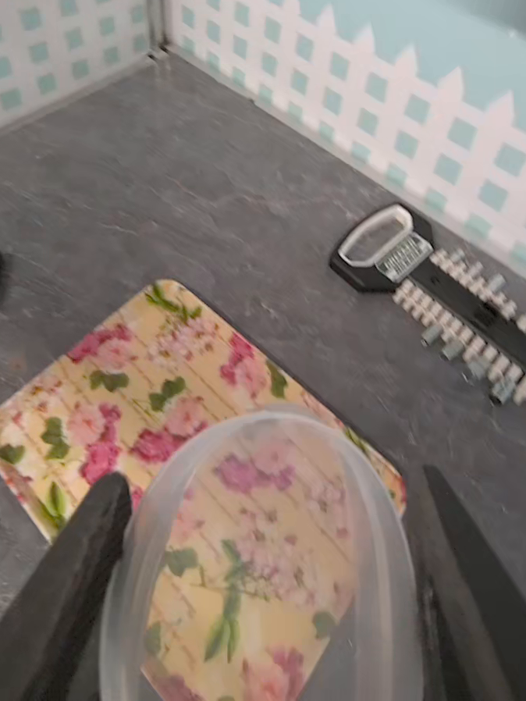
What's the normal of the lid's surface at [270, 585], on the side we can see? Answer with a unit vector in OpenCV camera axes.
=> (-0.04, -0.39, -0.92)
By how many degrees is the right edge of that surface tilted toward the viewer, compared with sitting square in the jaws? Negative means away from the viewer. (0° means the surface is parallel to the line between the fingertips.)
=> 2
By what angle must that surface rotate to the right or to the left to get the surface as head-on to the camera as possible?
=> Turn it 1° right
